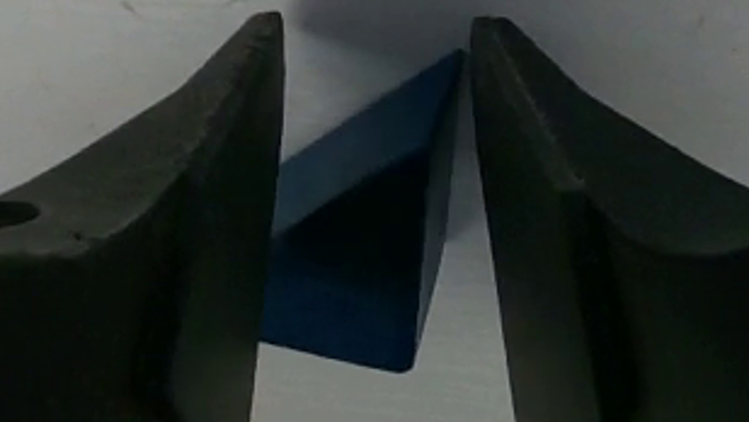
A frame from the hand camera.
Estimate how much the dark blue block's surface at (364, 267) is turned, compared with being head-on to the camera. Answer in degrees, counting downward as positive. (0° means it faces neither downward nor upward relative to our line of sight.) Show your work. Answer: Normal (right, down, forward): [-0.03, 0.16, -0.99]
Result: 12
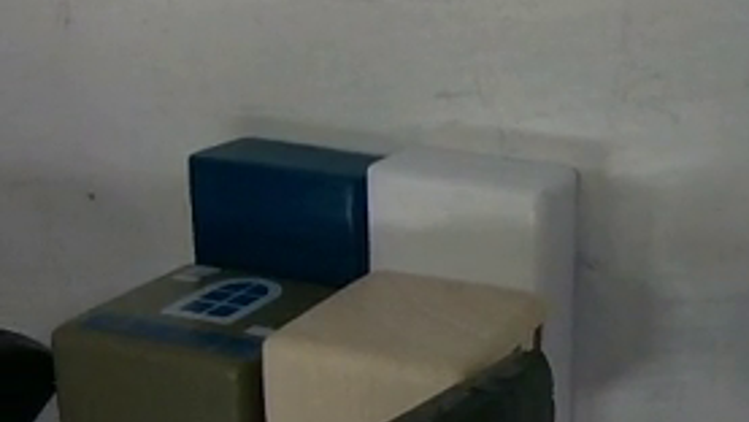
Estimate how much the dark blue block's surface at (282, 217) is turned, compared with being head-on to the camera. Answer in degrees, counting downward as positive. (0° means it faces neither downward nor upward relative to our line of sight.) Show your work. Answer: Normal (right, down, forward): [-0.48, 0.20, -0.85]
Result: 14
